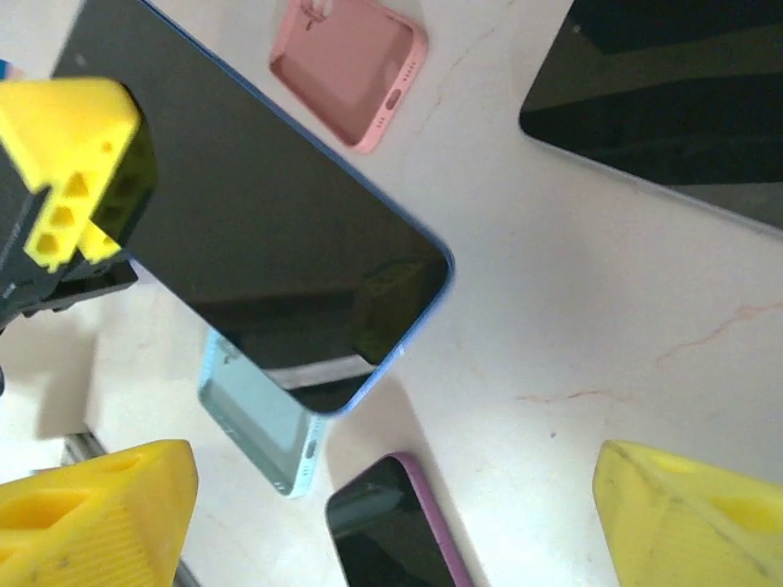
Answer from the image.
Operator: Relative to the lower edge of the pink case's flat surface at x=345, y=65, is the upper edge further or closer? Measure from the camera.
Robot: Further
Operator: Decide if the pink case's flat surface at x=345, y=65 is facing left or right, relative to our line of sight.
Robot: Left
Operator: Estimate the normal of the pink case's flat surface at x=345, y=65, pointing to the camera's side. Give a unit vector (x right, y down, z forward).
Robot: x=-0.71, y=-0.11, z=-0.70
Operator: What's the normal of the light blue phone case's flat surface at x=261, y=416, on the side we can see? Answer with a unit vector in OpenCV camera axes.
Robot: x=-0.70, y=-0.09, z=-0.71
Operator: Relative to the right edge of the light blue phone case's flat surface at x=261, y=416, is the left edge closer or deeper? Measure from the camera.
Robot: Deeper
